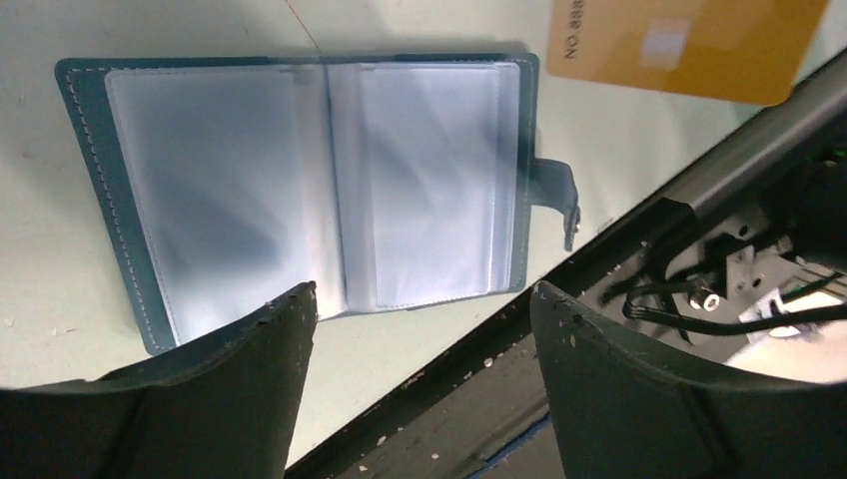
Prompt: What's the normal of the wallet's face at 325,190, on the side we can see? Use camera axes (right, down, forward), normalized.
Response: x=0.26, y=0.33, z=-0.91

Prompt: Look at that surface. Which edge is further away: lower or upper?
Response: the lower edge

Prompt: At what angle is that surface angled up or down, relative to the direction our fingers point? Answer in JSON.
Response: {"direction": "up", "degrees": 30}

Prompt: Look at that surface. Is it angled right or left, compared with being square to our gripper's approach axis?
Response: right

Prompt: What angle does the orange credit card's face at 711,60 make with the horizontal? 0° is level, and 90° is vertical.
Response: 50 deg

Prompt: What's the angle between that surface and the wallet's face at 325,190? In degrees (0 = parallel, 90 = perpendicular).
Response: 49 deg

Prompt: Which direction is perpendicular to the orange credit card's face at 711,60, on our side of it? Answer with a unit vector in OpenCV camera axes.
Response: x=-0.54, y=0.44, z=-0.72

